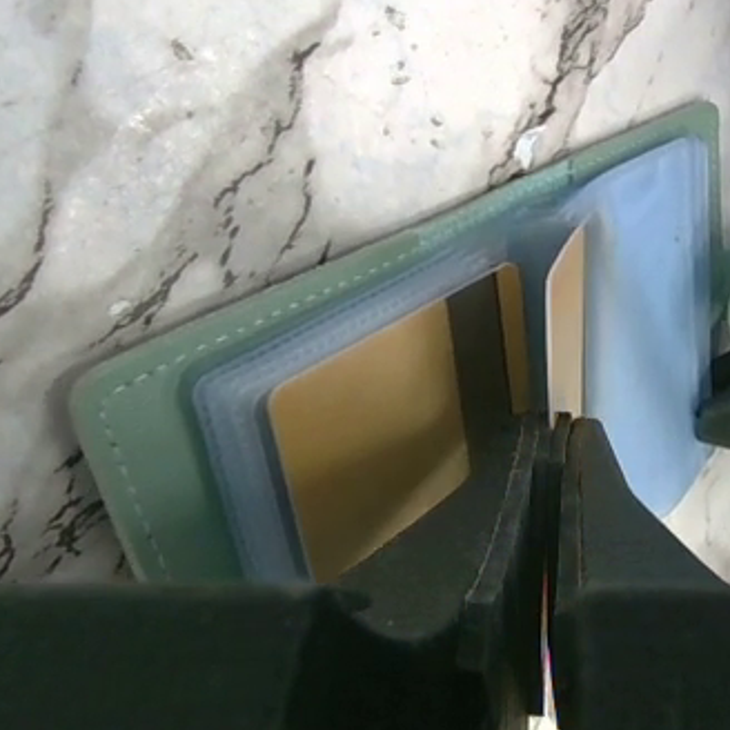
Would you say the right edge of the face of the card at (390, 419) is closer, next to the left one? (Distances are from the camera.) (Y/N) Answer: N
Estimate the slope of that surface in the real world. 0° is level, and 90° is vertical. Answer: 4°
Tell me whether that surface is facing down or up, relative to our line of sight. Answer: down
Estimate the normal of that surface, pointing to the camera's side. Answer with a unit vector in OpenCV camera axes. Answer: [0.63, 0.18, -0.76]
